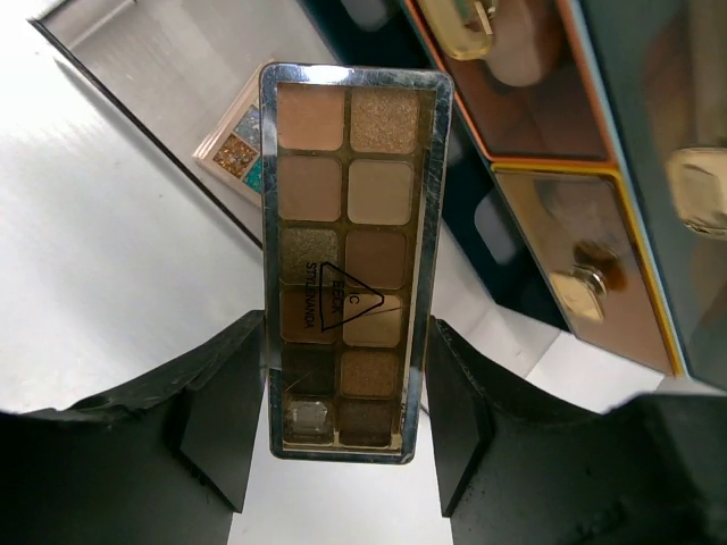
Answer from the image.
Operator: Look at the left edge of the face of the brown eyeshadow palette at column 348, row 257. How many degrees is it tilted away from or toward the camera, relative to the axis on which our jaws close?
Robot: 2° toward the camera
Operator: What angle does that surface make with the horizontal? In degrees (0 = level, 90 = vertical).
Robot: 31°
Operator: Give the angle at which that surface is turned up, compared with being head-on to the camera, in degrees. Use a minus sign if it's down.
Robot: -18
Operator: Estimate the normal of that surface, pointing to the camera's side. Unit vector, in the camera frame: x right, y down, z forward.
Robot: [0.02, 0.34, -0.94]
